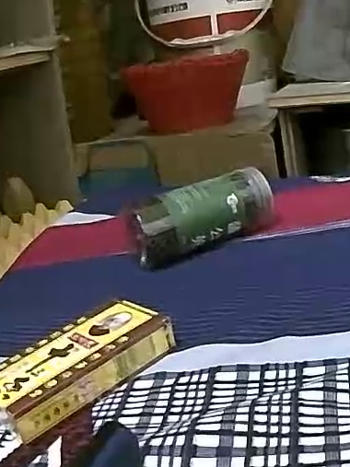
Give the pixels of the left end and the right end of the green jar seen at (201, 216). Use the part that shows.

(132, 246) and (271, 186)

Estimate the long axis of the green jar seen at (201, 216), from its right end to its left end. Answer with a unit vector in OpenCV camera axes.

[-0.85, 0.37, -0.37]

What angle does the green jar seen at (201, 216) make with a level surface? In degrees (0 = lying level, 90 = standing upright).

3 deg.

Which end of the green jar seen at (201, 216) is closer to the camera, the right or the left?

Left.

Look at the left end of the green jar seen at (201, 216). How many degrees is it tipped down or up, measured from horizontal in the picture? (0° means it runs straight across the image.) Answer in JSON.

{"direction": "down", "degrees": 23}

